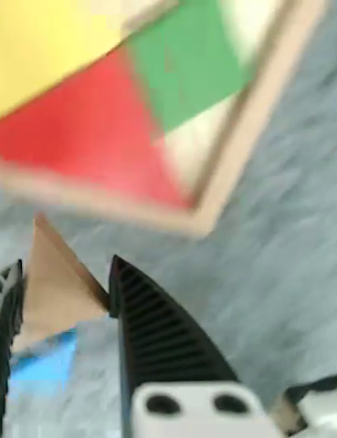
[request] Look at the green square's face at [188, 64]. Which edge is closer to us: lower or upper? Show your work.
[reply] Normal (right, down, forward): [0.25, 0.46, -0.85]
Result: upper
